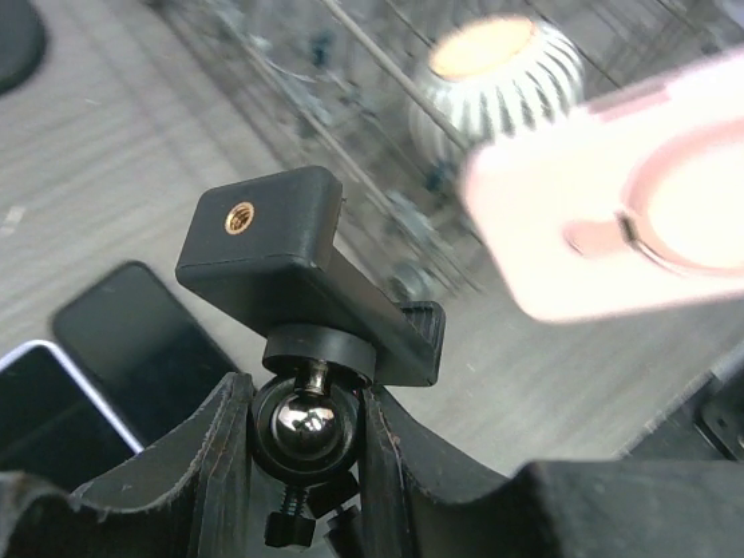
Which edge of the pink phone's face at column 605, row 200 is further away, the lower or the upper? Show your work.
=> Normal (right, down, forward): (-0.35, 0.58, -0.74)
Result: Lower.
